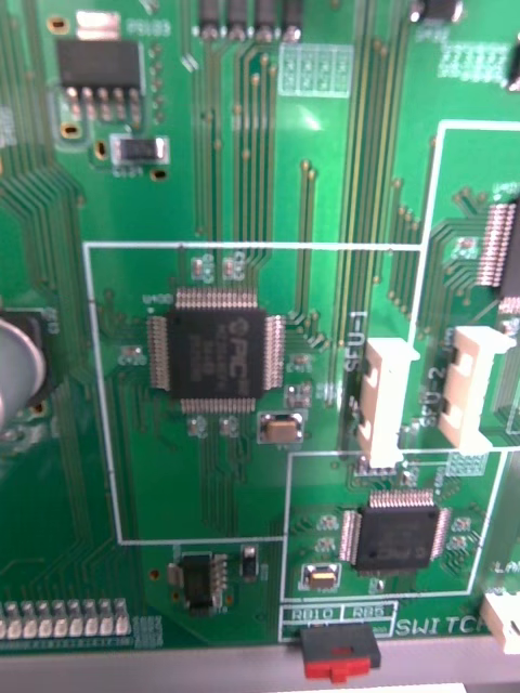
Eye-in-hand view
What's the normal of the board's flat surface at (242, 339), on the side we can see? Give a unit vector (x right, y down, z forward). x=0.07, y=0.36, z=-0.93
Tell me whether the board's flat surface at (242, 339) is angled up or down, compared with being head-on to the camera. Down
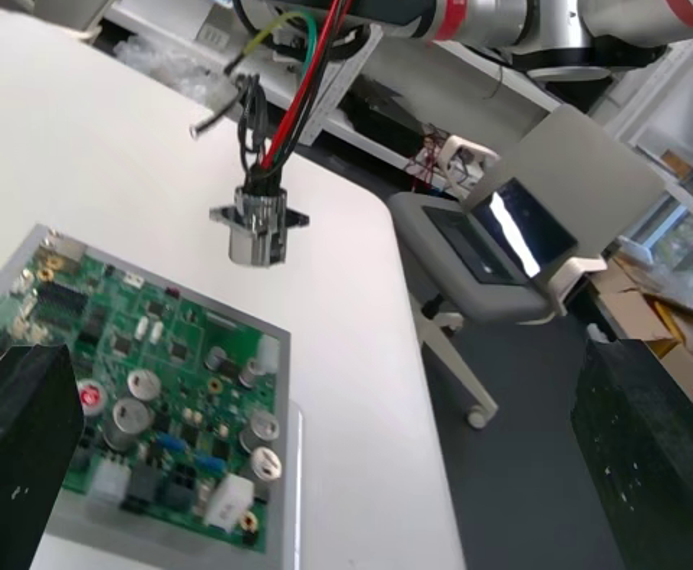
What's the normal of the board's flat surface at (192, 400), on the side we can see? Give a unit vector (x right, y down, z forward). x=0.52, y=-0.68, z=-0.52
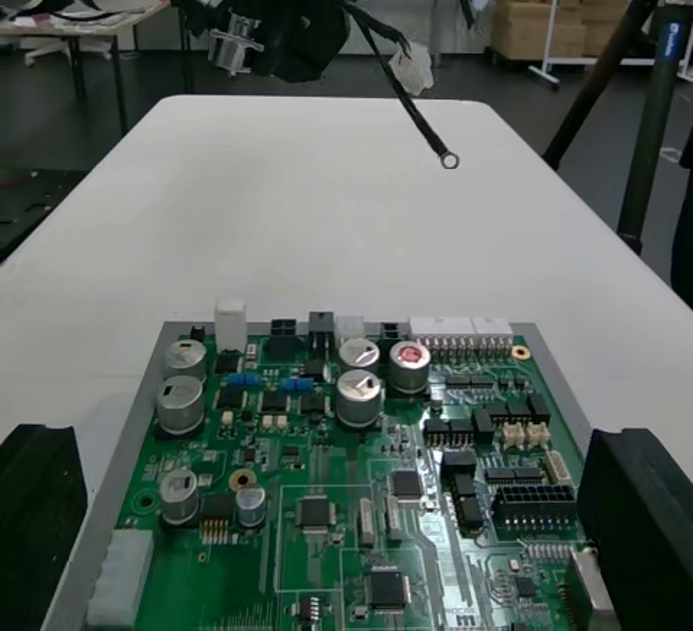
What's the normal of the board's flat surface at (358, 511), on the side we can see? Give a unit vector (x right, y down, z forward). x=0.04, y=-0.78, z=-0.62
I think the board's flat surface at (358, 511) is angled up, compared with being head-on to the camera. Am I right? Yep
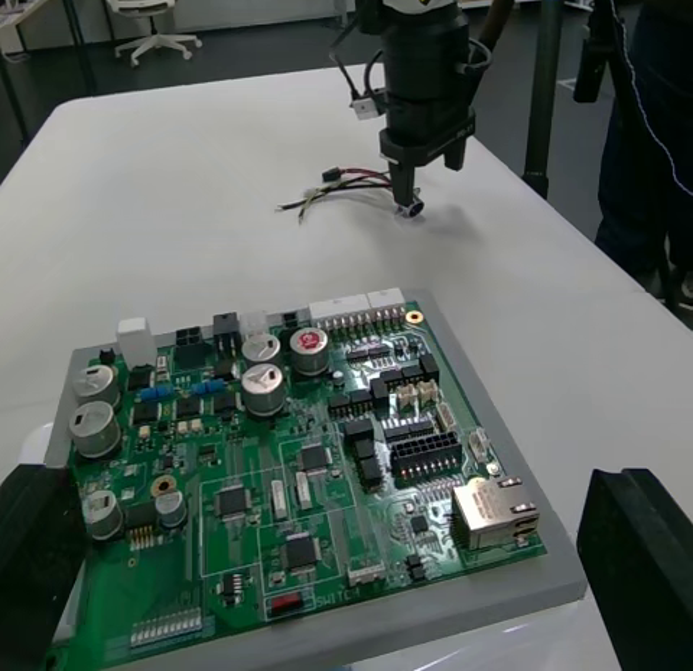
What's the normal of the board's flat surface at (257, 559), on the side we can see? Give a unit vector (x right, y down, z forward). x=-0.05, y=-0.72, z=-0.69
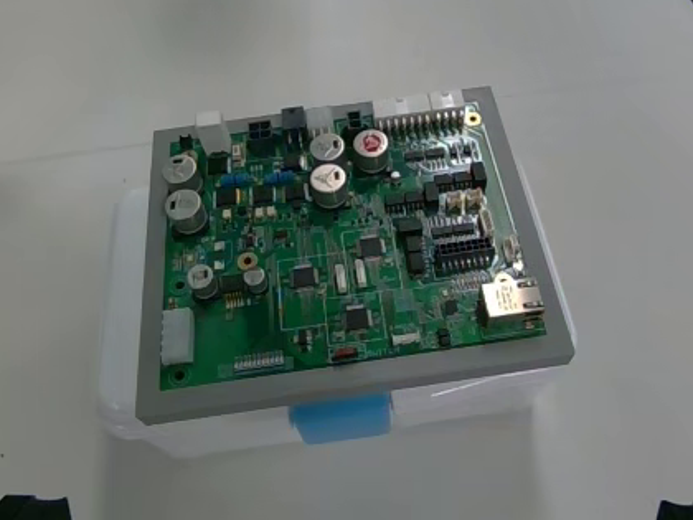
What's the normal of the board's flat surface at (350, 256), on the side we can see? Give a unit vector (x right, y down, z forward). x=-0.08, y=-0.45, z=-0.89
